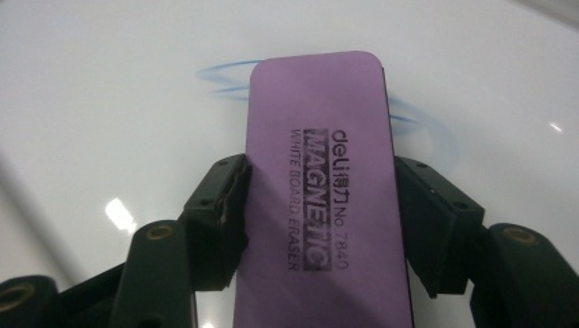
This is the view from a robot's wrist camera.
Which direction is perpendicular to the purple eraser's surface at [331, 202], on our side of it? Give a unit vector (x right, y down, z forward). [-0.11, -0.31, -0.94]
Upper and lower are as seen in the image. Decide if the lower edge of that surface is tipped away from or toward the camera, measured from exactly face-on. Toward the camera
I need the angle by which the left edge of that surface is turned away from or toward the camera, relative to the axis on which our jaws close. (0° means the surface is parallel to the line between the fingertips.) Away from the camera by 7 deg
